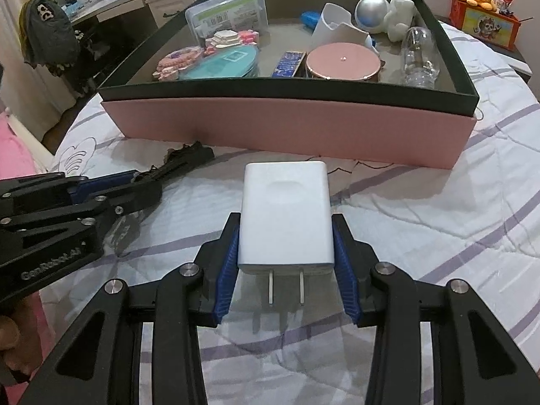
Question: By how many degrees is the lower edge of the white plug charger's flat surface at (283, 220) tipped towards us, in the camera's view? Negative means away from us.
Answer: 22

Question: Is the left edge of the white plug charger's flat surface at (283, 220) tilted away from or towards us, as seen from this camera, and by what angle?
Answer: Away from us by 5 degrees

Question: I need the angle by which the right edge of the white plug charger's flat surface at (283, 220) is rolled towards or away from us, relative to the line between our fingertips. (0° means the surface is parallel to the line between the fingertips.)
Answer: Towards us by 4 degrees

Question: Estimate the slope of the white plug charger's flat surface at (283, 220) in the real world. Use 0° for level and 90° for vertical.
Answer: 5 degrees

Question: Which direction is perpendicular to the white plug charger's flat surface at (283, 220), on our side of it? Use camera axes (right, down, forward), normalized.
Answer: [-0.12, -0.44, -0.89]

